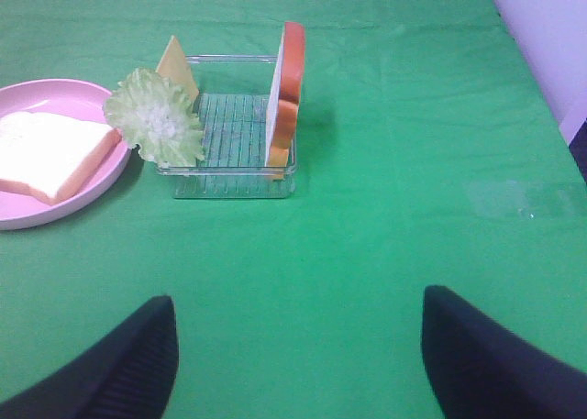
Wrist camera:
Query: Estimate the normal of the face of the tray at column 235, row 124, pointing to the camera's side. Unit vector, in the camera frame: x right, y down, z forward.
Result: [0.01, -0.65, -0.76]
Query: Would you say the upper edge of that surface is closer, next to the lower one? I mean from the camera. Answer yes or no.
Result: No
